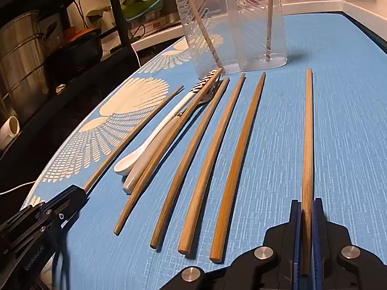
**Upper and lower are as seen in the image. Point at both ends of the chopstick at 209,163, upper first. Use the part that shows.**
244,74 and 183,254

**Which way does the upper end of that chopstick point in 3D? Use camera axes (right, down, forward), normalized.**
x=0.30, y=-0.62, z=0.72

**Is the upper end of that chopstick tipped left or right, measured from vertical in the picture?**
Right.

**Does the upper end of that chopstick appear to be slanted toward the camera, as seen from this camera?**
No.

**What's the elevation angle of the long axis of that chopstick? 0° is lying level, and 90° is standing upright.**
1°.

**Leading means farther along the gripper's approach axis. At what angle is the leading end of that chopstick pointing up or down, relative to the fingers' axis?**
Up by 25°.

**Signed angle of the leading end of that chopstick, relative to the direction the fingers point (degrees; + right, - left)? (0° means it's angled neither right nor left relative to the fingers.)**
-4

